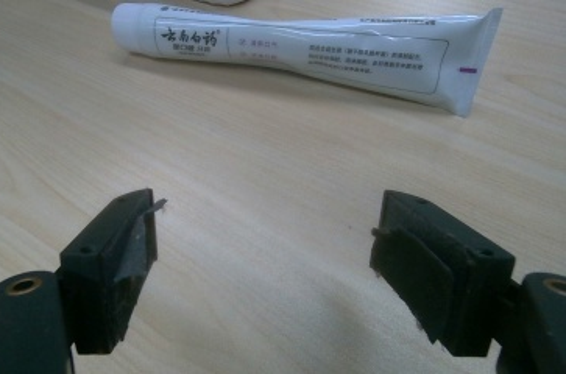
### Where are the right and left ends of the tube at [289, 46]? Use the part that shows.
[486, 67] and [111, 29]

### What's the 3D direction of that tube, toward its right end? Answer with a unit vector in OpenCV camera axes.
(0.98, 0.20, -0.10)

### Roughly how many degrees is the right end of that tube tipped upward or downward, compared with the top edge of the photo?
6 degrees downward

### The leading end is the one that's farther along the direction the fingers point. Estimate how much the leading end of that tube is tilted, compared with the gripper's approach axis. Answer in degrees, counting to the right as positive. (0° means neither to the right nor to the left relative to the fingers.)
-73

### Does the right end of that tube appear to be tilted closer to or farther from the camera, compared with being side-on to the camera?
Closer to the camera

